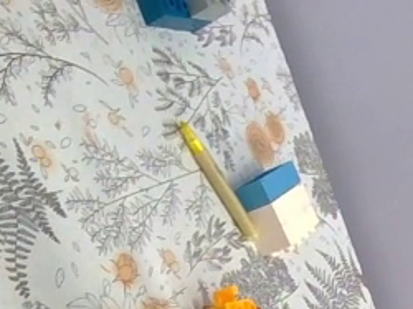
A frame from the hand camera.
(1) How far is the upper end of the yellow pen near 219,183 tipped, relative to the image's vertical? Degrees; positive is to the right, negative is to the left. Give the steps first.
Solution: Ends: upper 181,123; lower 254,240
Result: -32
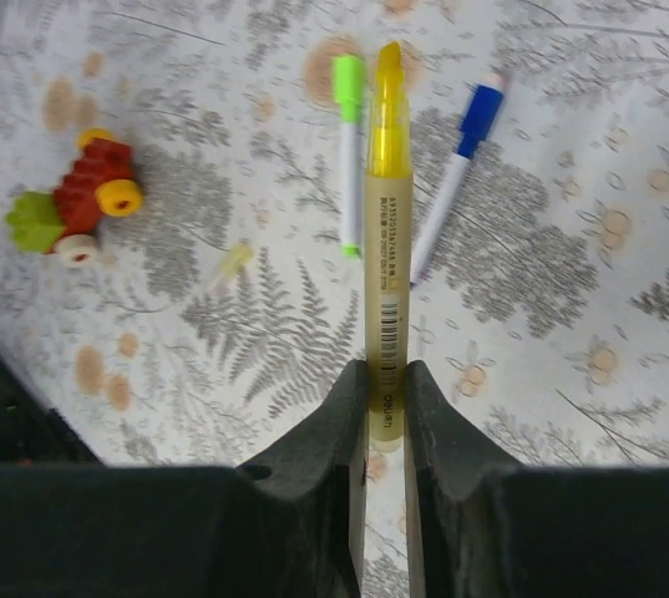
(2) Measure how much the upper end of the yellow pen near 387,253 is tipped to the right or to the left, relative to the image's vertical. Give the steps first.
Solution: Ends: upper 392,42; lower 383,451
Result: 1° right.
